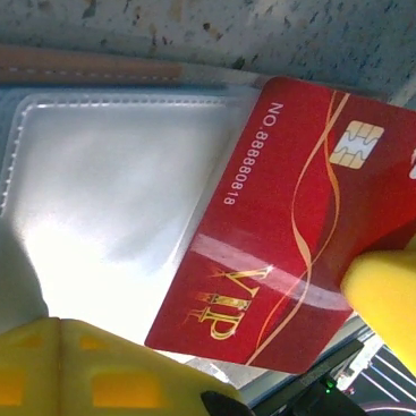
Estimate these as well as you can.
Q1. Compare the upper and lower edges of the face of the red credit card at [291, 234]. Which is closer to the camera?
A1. the upper edge

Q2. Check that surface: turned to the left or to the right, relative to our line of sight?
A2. to the right

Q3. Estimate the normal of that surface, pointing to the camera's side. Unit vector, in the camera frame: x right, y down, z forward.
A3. [0.36, 0.45, -0.82]

